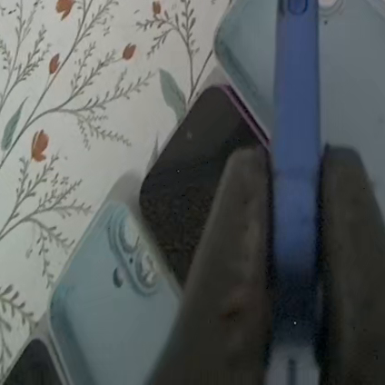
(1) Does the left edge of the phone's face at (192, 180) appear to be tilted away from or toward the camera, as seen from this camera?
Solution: away
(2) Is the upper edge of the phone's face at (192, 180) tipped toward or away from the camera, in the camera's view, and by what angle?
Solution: 7° toward
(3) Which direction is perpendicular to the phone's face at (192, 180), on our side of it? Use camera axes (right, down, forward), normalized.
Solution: x=-0.64, y=0.10, z=-0.76
